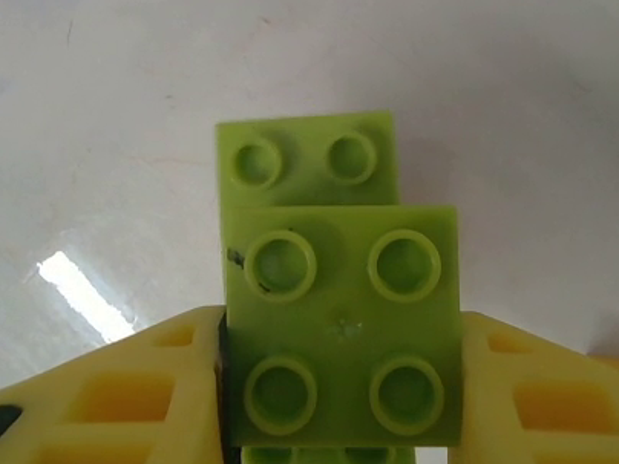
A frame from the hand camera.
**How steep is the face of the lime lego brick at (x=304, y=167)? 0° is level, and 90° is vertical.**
1 degree

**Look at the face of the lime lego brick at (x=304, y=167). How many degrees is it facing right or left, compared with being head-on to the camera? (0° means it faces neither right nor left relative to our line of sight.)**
Left by 8 degrees

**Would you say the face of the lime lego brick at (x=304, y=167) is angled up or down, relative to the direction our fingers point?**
Up

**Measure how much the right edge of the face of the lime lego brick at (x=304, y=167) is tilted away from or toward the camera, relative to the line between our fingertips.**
Toward by 5 degrees

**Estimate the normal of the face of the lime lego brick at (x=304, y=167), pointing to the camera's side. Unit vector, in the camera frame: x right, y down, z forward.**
x=-0.13, y=0.09, z=-0.99

